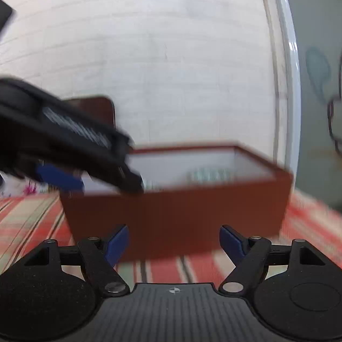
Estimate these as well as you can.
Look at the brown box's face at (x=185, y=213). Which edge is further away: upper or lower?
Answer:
lower
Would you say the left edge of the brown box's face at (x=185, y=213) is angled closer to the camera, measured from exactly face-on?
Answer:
yes
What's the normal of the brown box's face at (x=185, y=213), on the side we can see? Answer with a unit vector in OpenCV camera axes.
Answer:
[0.17, 0.38, -0.91]
